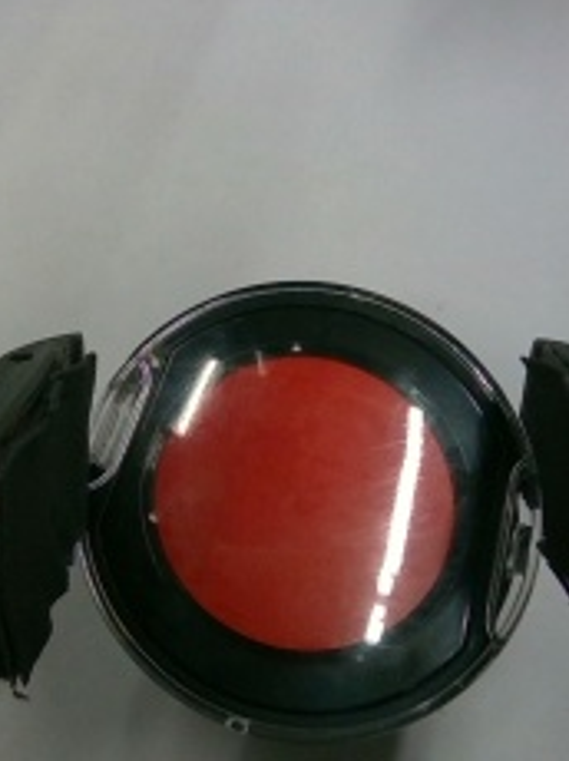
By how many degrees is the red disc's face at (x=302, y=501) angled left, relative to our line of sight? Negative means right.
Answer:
-6
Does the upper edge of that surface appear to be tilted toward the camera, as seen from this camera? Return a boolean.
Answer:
False
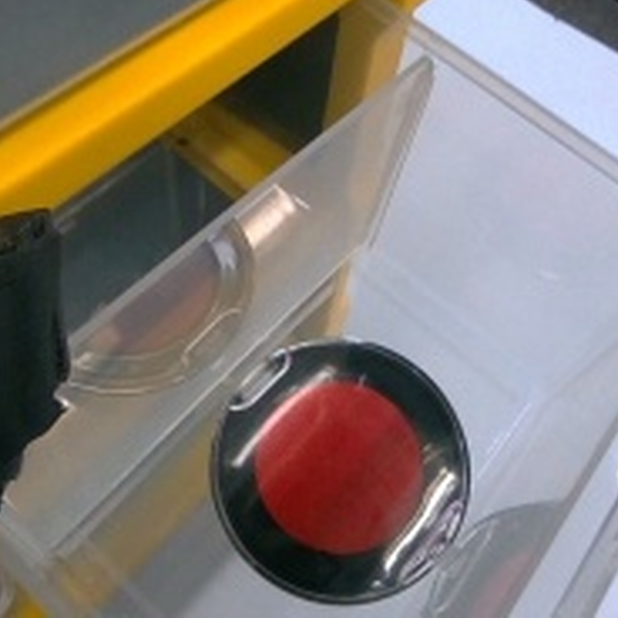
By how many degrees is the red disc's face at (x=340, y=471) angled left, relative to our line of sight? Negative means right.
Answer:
-3
